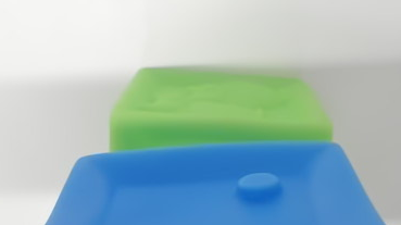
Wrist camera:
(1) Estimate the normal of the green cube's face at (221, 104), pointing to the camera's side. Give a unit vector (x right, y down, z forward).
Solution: (0.06, -0.96, -0.27)
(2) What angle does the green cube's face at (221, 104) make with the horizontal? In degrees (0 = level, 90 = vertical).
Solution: 89 degrees
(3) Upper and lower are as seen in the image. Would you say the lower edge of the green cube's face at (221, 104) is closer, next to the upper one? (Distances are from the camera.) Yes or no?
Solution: yes
